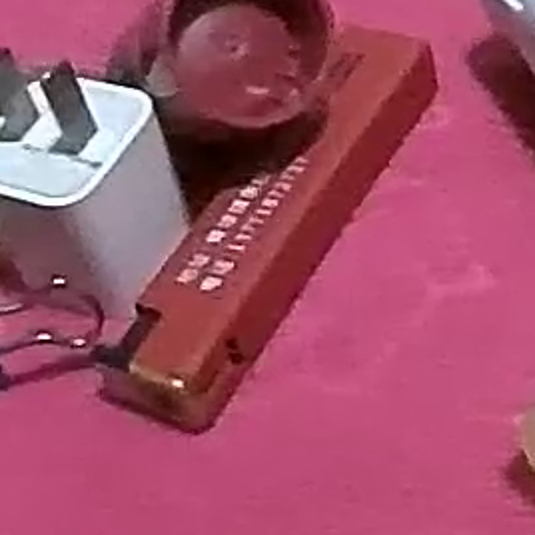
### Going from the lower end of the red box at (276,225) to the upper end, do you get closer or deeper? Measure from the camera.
deeper

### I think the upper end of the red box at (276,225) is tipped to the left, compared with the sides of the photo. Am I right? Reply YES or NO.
NO

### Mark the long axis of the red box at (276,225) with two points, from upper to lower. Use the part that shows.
(422,37) and (136,417)

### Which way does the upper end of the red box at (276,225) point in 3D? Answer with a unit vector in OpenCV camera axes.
[0.53, -0.71, 0.46]

